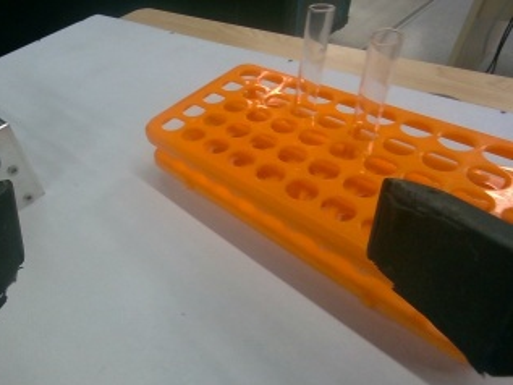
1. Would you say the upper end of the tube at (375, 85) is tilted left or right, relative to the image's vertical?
Right.
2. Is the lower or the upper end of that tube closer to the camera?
The upper end.
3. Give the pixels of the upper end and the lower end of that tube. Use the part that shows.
(389, 28) and (363, 137)
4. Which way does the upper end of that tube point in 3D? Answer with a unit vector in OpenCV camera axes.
[-0.10, -0.48, -0.87]
